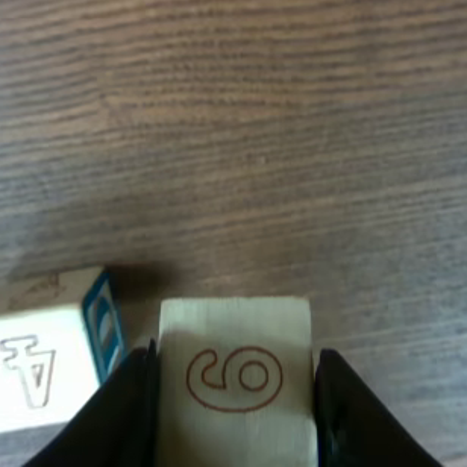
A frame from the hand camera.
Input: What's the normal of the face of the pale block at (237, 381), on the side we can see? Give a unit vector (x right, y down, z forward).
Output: (-0.04, -0.28, -0.96)
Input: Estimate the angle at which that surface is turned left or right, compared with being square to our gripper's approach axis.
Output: 3 degrees left
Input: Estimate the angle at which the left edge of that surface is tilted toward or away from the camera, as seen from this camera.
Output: 2 degrees away from the camera
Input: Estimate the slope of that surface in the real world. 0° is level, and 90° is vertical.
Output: 31 degrees
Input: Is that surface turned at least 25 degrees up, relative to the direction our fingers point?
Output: yes
